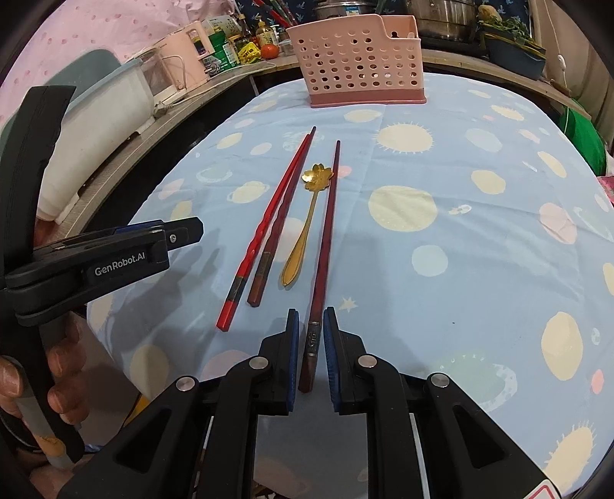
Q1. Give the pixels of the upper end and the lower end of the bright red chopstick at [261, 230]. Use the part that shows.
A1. [309, 134] and [220, 330]

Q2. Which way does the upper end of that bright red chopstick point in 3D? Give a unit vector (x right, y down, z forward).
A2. x=0.25, y=-0.81, z=0.53

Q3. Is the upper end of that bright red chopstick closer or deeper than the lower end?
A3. Deeper.

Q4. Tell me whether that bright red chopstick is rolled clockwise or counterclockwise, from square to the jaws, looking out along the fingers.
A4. Clockwise.

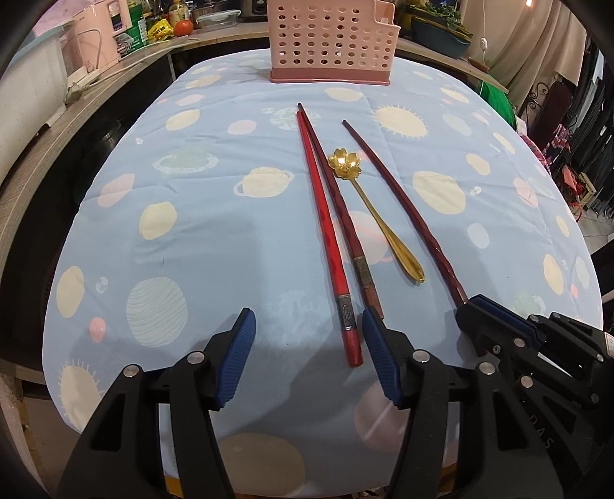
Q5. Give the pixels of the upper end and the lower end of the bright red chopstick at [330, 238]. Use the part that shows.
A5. [298, 112] and [356, 366]

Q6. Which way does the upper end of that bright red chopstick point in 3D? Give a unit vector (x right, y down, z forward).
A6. x=-0.15, y=-0.87, z=0.47

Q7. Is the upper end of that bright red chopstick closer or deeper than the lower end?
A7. Deeper.

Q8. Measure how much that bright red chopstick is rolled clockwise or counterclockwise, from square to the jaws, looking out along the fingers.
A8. 12° counterclockwise.

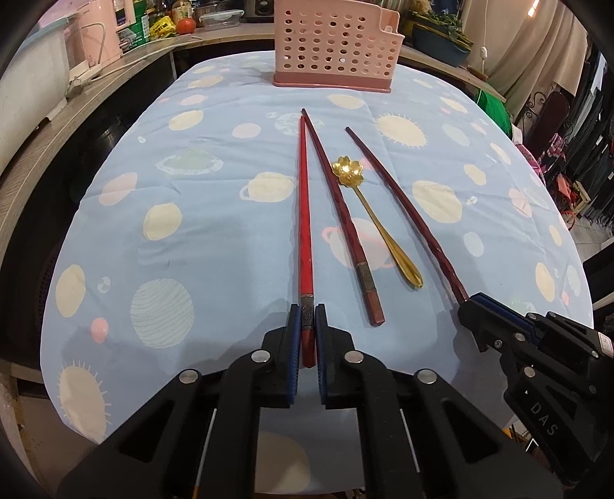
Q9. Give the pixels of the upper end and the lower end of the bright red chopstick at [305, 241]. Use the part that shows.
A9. [302, 115] and [308, 367]

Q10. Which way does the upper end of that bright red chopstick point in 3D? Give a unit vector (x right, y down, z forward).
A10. x=-0.03, y=-0.86, z=0.51

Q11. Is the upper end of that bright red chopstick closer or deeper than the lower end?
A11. Deeper.

